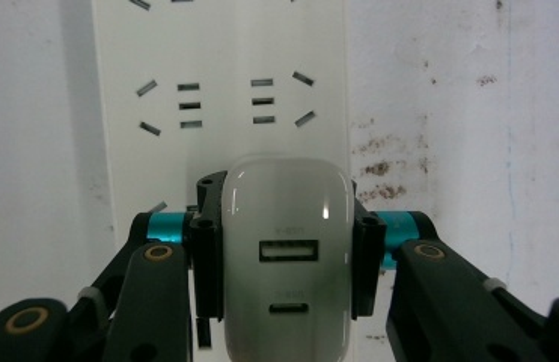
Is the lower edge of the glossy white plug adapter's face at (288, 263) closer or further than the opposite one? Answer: further
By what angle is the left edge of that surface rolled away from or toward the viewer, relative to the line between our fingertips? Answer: 0 deg
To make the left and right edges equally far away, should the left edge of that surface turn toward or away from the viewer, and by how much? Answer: turn it away from the viewer by 9 deg
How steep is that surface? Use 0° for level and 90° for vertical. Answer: 1 deg
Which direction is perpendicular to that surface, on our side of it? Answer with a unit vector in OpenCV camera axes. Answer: [0.12, 0.12, -0.99]
